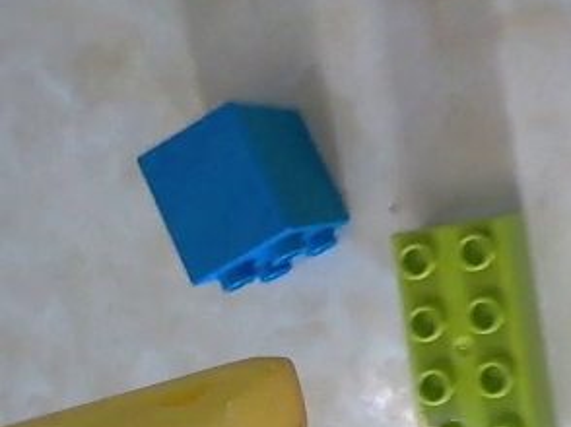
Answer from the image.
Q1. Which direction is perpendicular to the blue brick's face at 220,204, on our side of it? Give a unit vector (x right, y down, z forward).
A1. [-0.55, 0.04, -0.84]

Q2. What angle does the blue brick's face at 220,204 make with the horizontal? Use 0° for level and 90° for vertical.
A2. 1 degree.

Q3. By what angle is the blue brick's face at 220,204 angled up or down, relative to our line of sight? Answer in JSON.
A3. {"direction": "down", "degrees": 2}

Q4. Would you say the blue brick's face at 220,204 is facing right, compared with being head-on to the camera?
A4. No.

